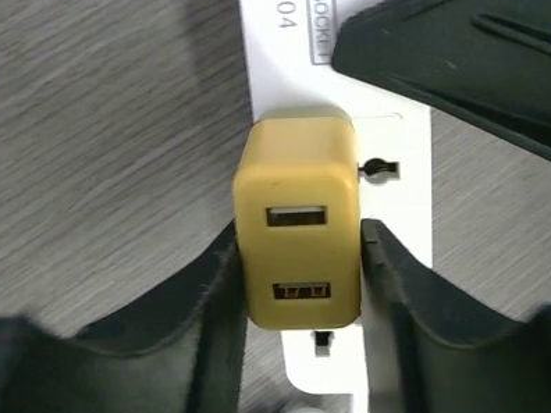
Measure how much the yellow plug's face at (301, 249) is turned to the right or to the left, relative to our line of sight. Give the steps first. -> Normal (right, down, forward): [-0.04, 0.48, -0.88]
Result: 0°
